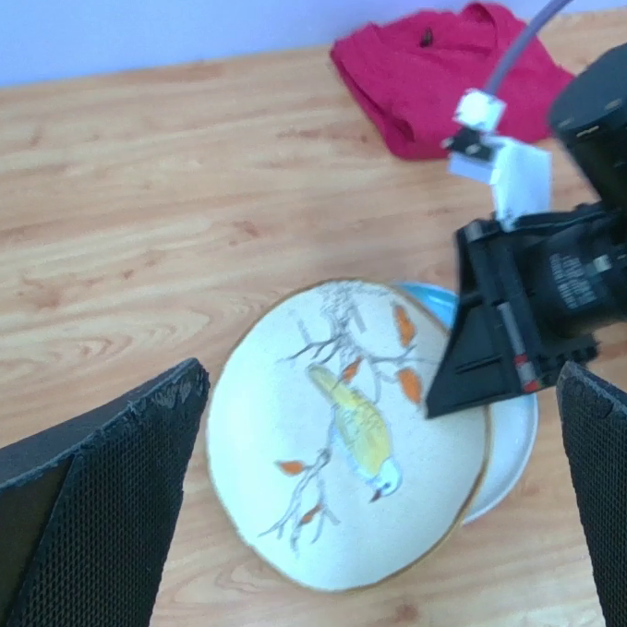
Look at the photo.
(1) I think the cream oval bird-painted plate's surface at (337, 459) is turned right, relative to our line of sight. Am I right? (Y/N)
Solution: N
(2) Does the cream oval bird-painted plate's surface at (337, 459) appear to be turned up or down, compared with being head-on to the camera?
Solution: Up.
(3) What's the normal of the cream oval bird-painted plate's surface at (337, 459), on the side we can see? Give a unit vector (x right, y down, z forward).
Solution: (-0.29, -0.39, -0.87)
